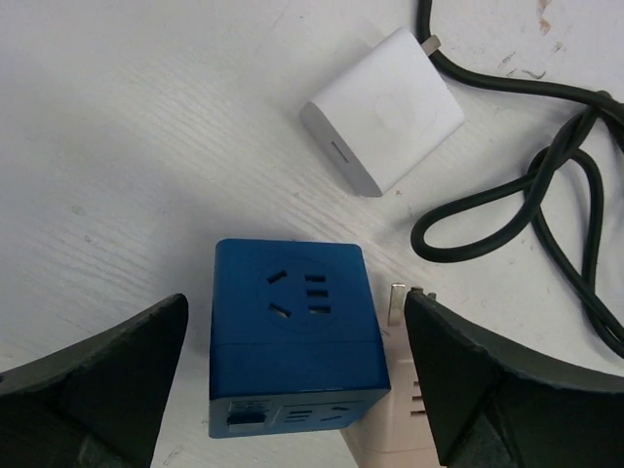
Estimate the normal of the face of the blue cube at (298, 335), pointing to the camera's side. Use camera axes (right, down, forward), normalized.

x=0.22, y=-0.58, z=-0.78

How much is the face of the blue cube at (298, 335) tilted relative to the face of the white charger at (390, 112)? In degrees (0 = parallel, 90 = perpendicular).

41 degrees

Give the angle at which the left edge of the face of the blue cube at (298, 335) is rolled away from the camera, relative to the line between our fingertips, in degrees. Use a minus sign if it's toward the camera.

-13

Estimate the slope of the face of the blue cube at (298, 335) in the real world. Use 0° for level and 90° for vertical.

40 degrees

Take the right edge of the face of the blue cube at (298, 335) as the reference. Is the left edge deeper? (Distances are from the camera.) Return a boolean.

false

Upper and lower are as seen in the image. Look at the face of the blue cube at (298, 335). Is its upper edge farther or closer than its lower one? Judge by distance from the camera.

farther

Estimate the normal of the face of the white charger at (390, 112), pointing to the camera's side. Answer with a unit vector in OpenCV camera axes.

x=0.23, y=0.09, z=-0.97

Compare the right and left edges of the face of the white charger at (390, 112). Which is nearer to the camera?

the left edge

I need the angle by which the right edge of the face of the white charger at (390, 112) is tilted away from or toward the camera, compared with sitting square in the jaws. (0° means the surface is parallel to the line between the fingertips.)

13 degrees away from the camera

